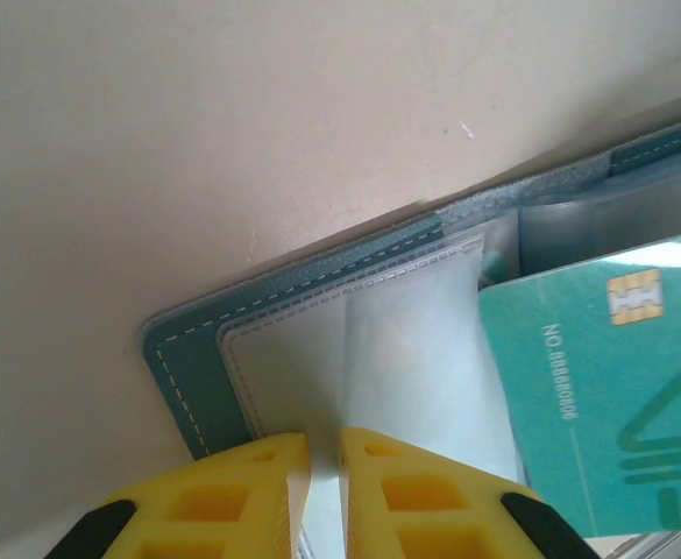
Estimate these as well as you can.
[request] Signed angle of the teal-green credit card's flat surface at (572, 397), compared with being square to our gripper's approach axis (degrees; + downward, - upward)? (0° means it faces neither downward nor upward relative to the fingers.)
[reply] 1
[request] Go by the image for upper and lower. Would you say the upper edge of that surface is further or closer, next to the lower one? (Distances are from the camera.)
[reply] Closer.
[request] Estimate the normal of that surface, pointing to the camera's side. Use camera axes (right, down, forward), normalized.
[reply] x=0.03, y=0.45, z=-0.89
